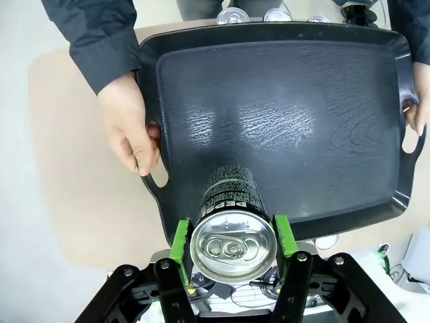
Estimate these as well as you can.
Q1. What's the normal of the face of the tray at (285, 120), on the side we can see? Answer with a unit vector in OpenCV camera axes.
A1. x=-0.03, y=0.24, z=-0.97

